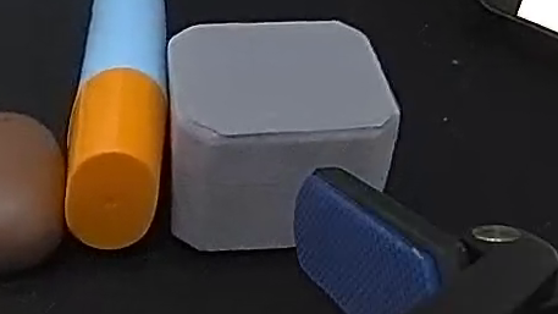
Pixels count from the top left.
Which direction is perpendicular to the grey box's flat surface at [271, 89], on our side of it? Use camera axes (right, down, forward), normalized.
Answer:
(0.11, -0.76, -0.64)
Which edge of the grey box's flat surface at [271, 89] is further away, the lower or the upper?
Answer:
upper
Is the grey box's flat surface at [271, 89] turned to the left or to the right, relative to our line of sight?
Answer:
right
